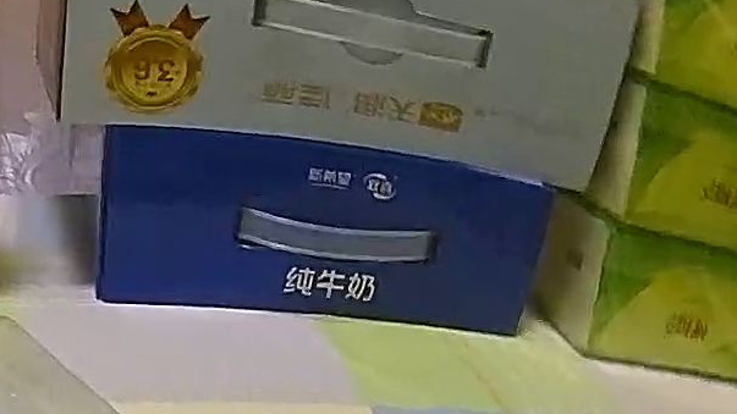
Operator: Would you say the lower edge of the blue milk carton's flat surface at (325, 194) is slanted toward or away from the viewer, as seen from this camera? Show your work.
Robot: Normal (right, down, forward): [0.33, 0.27, -0.90]
Result: away
